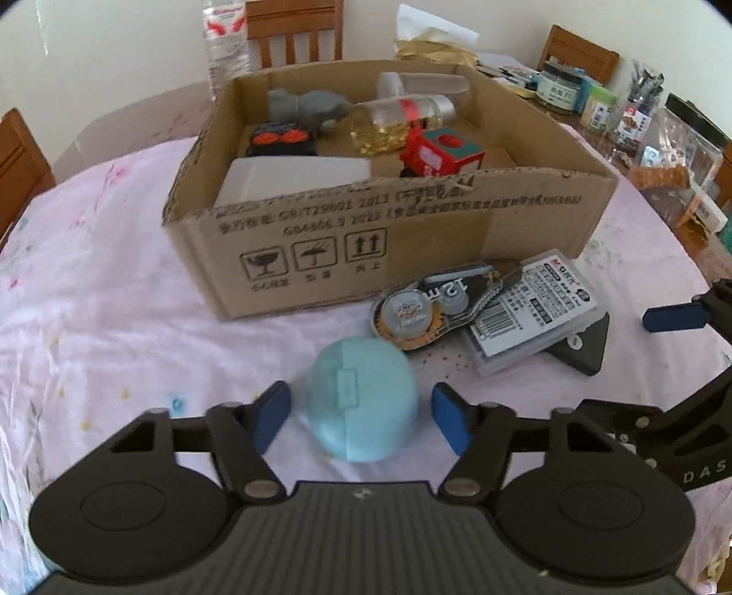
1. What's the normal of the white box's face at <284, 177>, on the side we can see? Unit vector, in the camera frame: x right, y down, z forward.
(0.09, -0.53, -0.84)
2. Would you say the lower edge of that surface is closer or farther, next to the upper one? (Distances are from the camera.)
closer
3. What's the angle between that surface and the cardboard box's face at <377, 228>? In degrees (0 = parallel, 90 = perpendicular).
83°
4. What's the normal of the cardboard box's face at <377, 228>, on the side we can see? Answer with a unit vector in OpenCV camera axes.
(0.23, 0.77, -0.59)
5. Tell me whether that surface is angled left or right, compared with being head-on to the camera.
right
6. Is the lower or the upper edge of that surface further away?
lower
